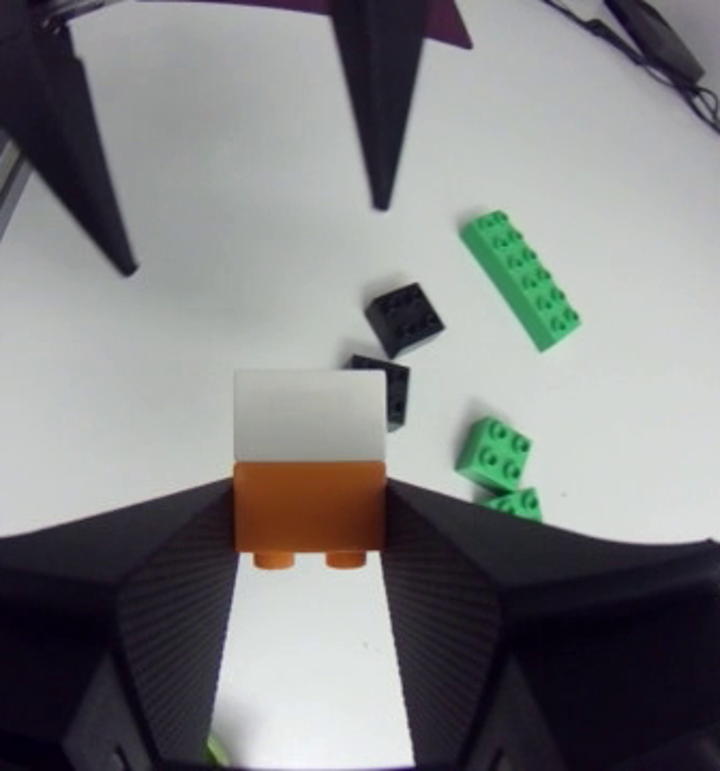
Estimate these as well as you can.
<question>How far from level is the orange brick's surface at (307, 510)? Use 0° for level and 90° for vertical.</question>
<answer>13°</answer>
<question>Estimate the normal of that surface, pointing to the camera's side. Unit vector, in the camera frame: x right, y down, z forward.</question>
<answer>(0.13, -0.13, -0.98)</answer>
